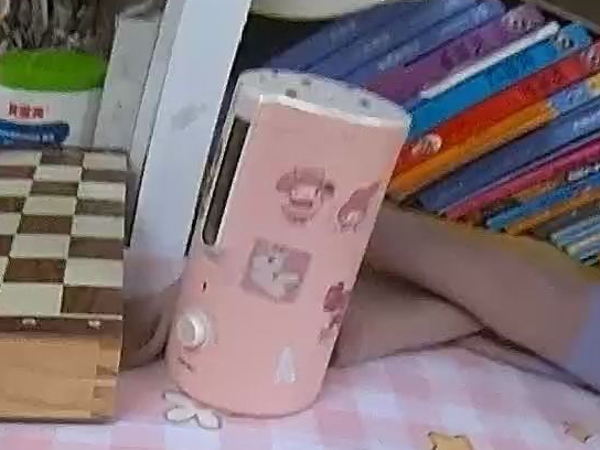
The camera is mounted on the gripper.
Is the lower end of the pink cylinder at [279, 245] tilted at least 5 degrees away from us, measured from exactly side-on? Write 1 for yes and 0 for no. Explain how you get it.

Ends: lower [231, 413]; upper [334, 81]
Axis, upper to lower (right, down, forward): (-0.27, 0.90, 0.34)
Result: 1

